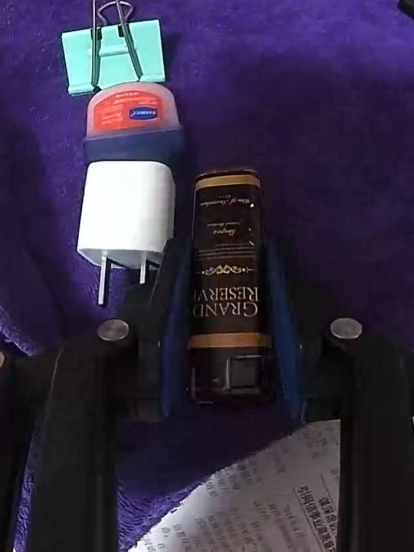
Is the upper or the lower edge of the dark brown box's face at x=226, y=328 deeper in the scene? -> Upper
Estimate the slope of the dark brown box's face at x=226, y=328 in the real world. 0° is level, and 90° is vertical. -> 10°
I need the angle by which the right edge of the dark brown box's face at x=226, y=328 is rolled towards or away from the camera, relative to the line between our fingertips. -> Towards by 7°
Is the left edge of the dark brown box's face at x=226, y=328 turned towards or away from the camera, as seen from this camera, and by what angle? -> Away by 7°
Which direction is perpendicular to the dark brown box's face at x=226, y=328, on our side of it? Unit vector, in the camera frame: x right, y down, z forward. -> (-0.16, -0.27, -0.95)
